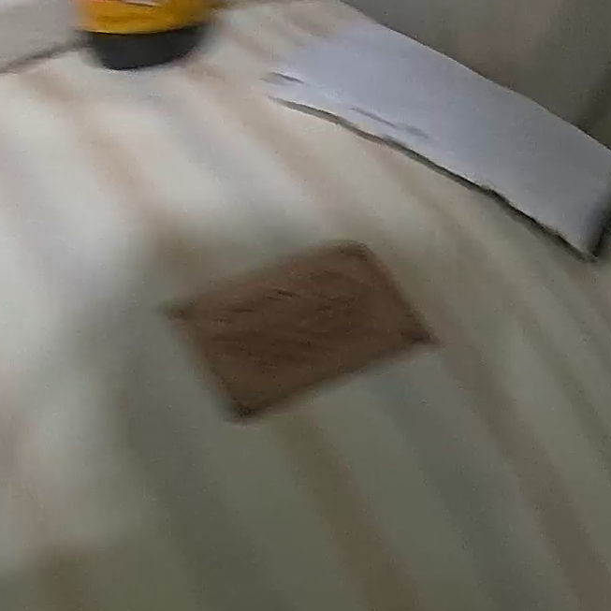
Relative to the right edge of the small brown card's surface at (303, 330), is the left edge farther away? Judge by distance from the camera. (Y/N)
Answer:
N
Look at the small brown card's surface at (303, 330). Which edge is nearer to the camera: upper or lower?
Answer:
Lower
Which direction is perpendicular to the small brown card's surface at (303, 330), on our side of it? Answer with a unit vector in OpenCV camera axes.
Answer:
x=0.13, y=-0.57, z=-0.81
